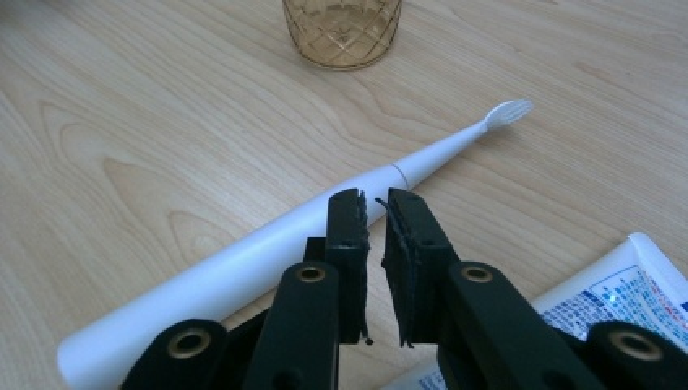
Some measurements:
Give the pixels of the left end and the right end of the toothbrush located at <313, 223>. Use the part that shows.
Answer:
<58, 369> and <528, 99>
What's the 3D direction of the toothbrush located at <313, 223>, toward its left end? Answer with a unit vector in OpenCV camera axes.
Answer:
x=-0.84, y=0.47, z=-0.27
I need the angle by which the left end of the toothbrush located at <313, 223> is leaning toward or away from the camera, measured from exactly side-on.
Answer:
14° toward.
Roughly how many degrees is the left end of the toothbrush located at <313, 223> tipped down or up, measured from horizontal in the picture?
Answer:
30° down.
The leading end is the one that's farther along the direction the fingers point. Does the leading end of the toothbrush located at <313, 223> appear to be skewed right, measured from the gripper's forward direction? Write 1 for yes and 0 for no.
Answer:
1
